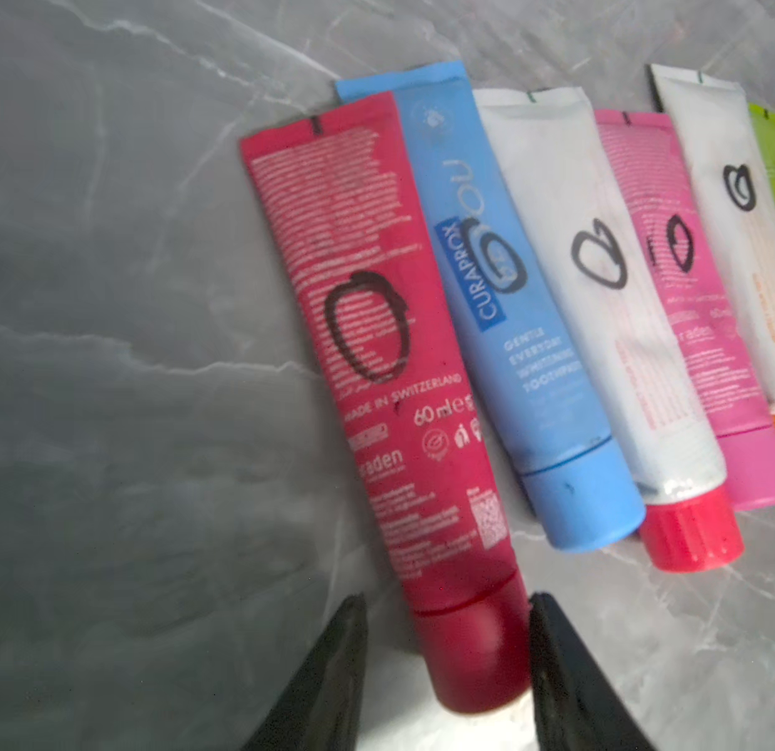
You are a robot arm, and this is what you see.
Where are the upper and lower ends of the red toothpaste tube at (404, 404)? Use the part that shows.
(309, 112) and (500, 705)
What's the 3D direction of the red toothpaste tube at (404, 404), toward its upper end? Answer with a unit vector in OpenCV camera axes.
[-0.31, -0.93, 0.18]
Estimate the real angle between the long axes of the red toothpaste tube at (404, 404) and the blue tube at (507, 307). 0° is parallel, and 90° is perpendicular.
3°
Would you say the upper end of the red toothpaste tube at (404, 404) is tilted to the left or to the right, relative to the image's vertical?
Left
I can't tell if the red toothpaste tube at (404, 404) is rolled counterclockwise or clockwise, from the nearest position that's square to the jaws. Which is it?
CCW
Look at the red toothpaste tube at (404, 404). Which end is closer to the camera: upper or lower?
Lower
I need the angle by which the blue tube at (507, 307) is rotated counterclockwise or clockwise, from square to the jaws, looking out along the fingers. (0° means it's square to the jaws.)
26° CCW
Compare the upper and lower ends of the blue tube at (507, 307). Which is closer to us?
Lower
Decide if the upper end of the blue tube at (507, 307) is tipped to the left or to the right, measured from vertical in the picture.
Left
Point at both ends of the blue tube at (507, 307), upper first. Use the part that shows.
(400, 42) and (602, 546)
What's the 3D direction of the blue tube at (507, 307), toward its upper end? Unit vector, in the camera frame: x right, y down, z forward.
[-0.33, -0.92, 0.23]
